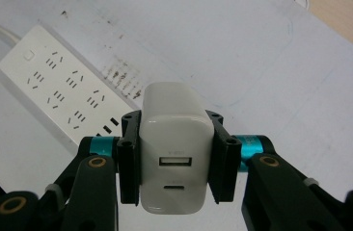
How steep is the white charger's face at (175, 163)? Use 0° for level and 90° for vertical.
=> 26 degrees
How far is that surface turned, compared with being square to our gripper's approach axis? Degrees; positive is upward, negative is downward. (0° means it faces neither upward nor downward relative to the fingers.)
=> -2
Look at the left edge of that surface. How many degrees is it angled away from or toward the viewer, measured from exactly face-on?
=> toward by 8 degrees
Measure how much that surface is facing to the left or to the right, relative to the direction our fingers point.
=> 0 degrees
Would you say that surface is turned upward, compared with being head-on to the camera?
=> nope
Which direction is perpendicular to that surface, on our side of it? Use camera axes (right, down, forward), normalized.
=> x=0.13, y=0.34, z=-0.93
